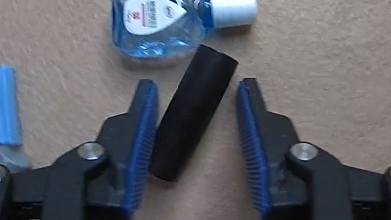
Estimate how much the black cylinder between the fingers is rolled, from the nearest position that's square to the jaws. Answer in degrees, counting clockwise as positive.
25
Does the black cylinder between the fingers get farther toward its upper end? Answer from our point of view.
No.
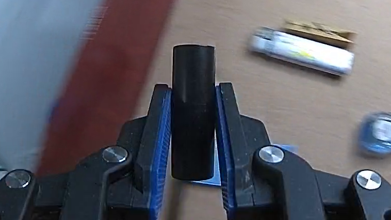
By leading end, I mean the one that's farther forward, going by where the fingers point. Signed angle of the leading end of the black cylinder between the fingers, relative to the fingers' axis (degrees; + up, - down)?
62
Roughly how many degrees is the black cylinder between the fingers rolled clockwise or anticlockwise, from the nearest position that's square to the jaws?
1° anticlockwise.
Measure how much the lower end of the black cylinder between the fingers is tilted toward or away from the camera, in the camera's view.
5° away from the camera.
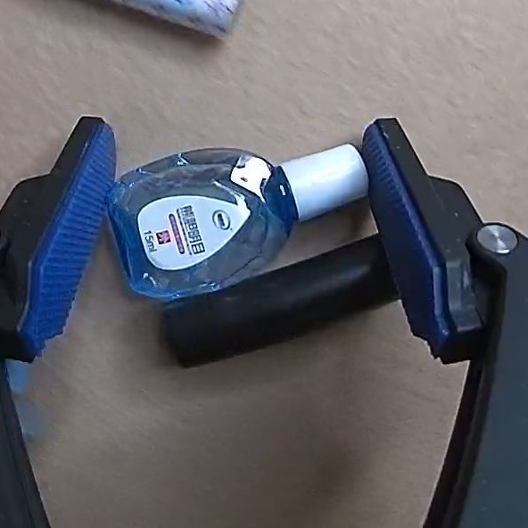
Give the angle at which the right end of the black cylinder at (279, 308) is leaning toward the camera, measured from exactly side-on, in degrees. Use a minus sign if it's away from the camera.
0
